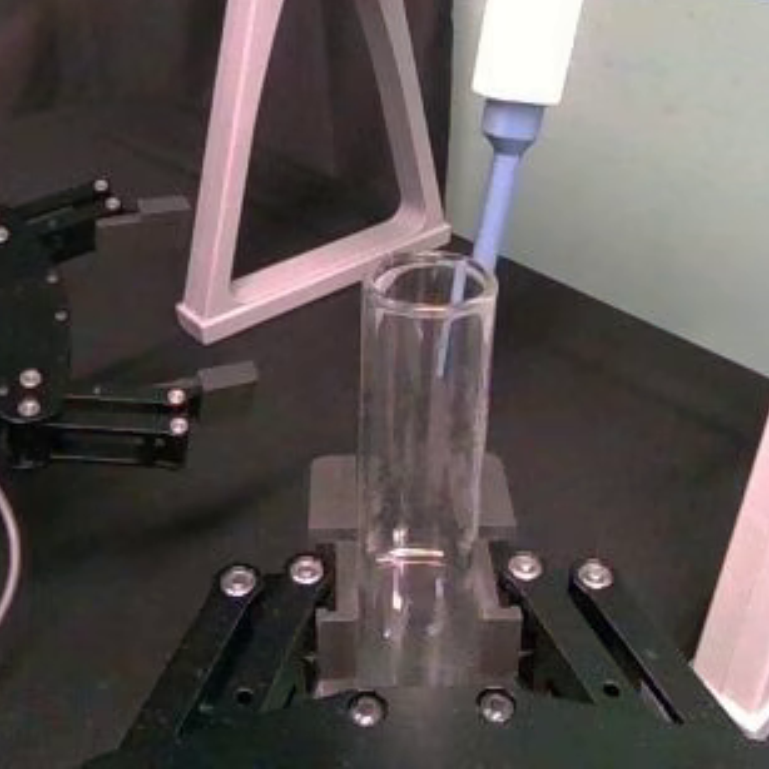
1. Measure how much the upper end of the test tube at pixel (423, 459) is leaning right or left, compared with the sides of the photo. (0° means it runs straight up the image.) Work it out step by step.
Ends: upper (430, 251); lower (415, 692)
Result: right by 2°
